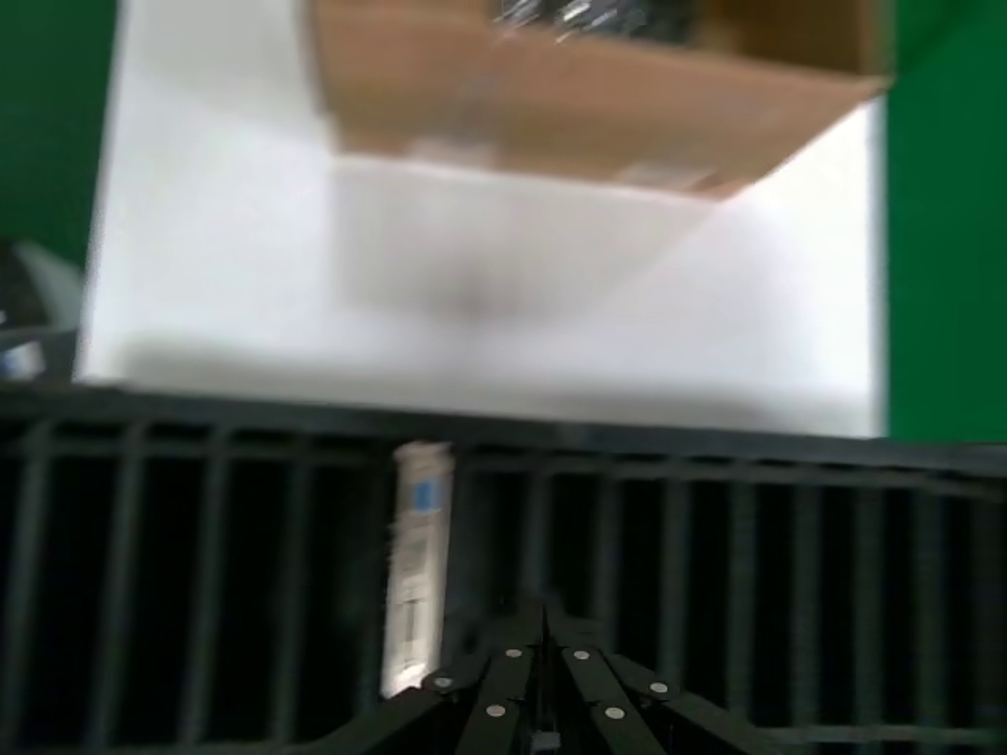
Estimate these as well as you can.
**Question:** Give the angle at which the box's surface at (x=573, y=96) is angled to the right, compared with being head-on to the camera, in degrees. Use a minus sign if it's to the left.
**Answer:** -2

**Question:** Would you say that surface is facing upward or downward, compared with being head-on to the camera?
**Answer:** down

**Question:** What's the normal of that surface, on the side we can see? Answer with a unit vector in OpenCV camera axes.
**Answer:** [-0.05, 0.99, -0.10]

